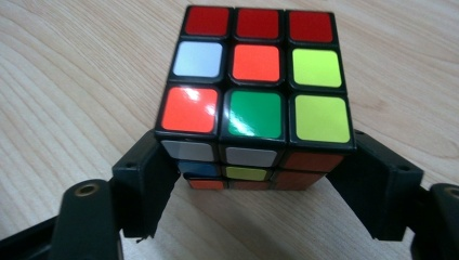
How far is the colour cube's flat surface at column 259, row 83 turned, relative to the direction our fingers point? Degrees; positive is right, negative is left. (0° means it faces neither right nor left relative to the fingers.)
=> -3
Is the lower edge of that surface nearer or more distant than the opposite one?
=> Nearer
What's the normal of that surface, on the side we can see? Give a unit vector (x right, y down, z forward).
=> (-0.02, -0.39, -0.92)
